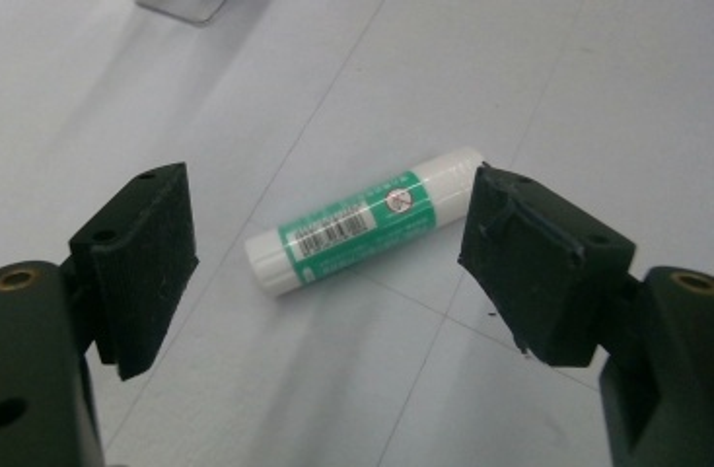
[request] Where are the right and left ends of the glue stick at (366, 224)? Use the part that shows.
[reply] (488, 171) and (254, 274)
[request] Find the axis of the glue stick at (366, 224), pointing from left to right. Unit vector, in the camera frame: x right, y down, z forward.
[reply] (0.91, -0.40, 0.11)
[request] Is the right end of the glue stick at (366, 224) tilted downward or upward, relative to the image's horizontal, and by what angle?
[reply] 24° upward
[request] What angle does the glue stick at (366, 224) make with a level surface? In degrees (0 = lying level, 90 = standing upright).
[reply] 0°
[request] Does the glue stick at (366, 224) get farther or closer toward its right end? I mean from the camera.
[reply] farther
